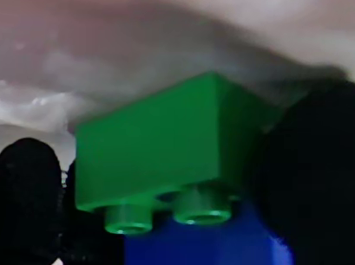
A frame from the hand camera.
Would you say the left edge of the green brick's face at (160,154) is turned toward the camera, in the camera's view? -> no
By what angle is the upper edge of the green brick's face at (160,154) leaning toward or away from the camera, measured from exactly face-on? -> 8° away from the camera
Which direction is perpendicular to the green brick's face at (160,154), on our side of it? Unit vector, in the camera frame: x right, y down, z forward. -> (-0.48, -0.15, -0.86)
